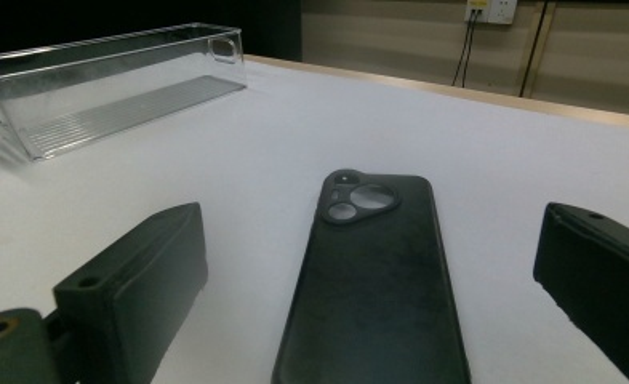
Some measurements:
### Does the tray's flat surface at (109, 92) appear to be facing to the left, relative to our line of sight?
no

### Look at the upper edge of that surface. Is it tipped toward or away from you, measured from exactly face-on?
toward

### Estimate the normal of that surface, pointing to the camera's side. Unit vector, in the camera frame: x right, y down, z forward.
x=0.75, y=0.38, z=-0.53

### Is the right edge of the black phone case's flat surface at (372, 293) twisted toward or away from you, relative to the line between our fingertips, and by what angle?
toward by 2°

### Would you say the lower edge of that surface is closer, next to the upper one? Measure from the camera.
yes

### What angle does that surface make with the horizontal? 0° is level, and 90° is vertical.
0°

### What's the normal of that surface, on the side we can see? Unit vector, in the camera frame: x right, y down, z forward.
x=-0.07, y=-0.82, z=-0.57

